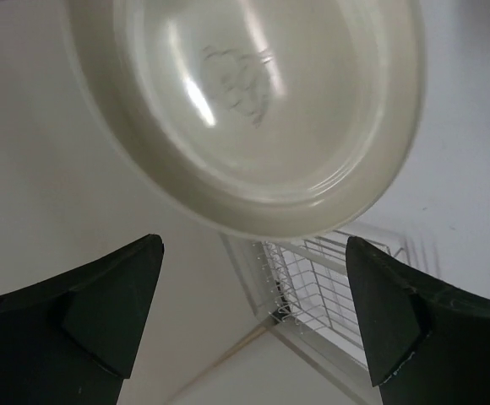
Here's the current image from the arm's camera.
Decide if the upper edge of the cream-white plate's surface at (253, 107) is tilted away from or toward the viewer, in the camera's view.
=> Toward.
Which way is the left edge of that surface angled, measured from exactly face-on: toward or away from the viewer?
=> Away.
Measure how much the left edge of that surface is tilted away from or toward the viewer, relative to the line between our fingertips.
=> Away by 26 degrees.
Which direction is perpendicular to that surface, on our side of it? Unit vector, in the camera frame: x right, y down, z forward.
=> [-0.49, 0.53, -0.70]
